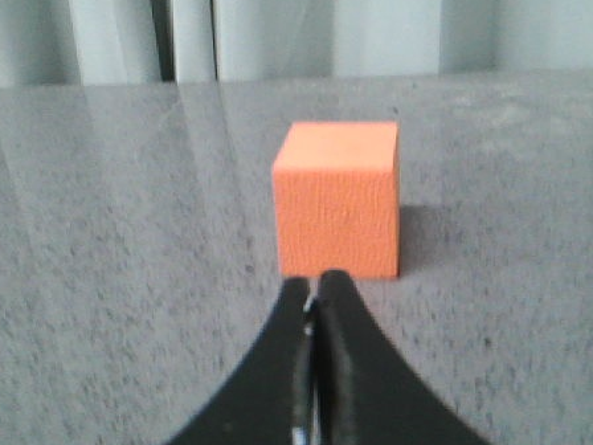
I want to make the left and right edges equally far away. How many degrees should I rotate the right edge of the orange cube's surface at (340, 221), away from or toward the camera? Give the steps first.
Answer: Normal (right, down, forward): (-0.17, 0.47, -0.87)
Result: turn it away from the camera by 7 degrees
